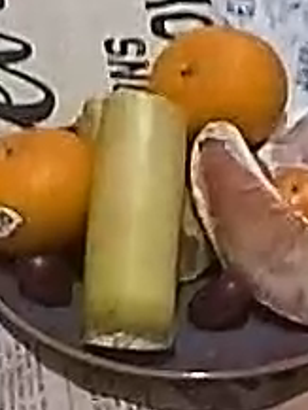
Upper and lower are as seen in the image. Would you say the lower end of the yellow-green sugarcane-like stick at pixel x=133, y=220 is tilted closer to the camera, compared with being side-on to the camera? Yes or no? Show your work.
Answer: Ends: lower x=124, y=352; upper x=143, y=87
Axis, upper to lower (right, down, forward): x=-0.06, y=0.95, z=-0.31
Result: yes
